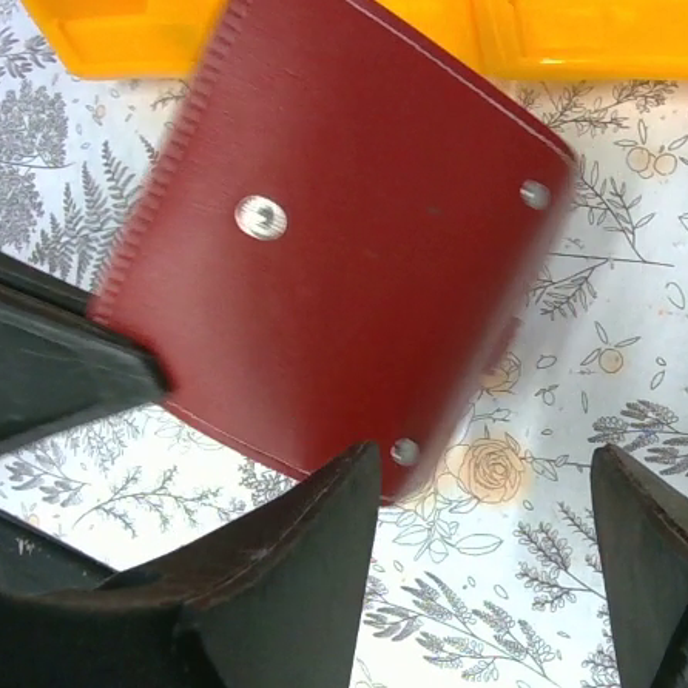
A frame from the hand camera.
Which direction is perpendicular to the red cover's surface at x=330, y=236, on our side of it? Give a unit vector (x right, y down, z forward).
x=-0.05, y=0.17, z=-0.98

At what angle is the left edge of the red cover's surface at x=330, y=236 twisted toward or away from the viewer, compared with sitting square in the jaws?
9° toward

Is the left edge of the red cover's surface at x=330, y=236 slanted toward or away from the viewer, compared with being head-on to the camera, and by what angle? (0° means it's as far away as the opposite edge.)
4° away

